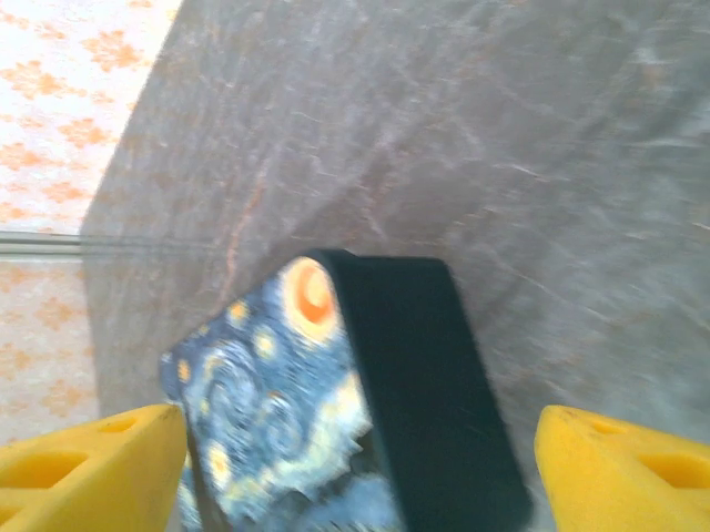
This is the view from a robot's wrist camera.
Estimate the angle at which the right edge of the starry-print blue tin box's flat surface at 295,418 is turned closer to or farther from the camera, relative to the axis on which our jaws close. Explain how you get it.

Normal (right, down, forward): x=-0.72, y=0.01, z=-0.70
Line between the fingertips: x=1.00, y=0.00, z=-0.01
Result: 45 degrees closer

